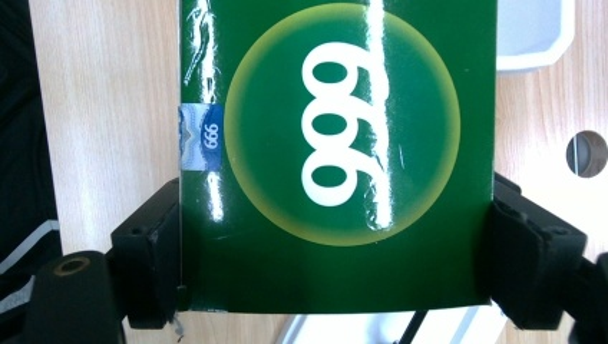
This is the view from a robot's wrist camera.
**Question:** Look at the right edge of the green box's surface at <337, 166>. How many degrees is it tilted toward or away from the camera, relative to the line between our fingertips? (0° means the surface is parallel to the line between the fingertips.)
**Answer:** Away from the camera by 1 degree

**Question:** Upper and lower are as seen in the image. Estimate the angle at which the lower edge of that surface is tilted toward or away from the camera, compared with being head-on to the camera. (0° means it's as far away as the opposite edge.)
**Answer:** Away from the camera by 3 degrees

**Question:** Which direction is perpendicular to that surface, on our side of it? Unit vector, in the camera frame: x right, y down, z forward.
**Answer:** x=0.03, y=0.07, z=-1.00

